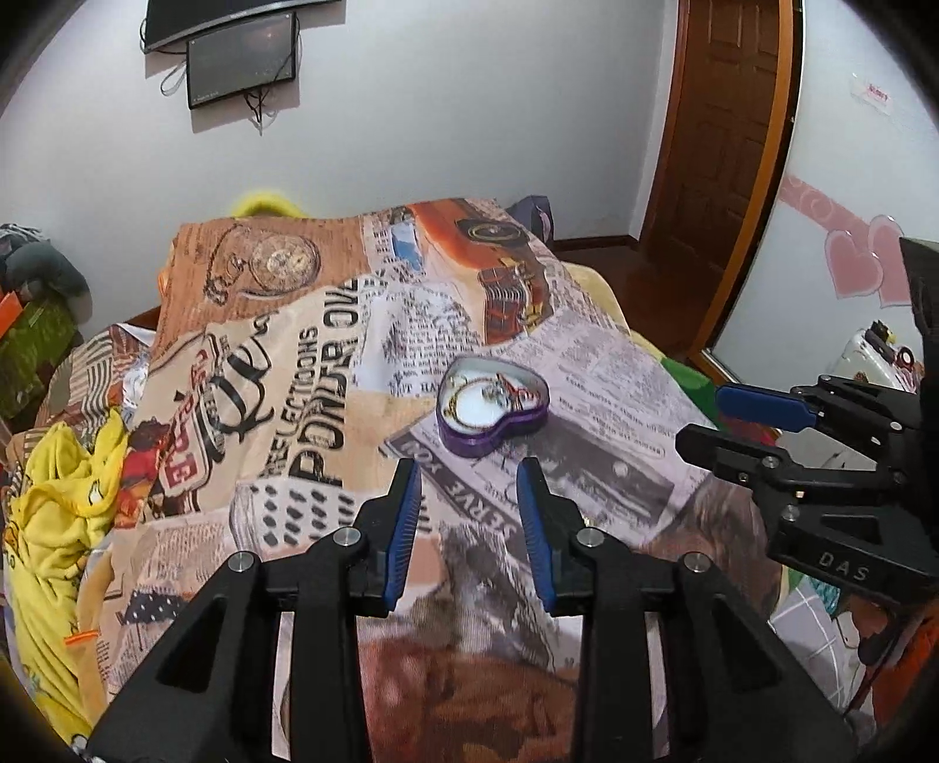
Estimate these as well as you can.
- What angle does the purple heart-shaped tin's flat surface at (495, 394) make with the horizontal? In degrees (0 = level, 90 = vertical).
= 16 degrees
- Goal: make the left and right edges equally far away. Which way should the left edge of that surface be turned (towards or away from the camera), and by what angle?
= turn it 3 degrees towards the camera
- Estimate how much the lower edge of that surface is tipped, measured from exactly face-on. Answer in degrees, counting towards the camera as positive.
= 36
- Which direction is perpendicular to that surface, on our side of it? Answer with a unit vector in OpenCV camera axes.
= x=-0.10, y=-0.62, z=-0.78
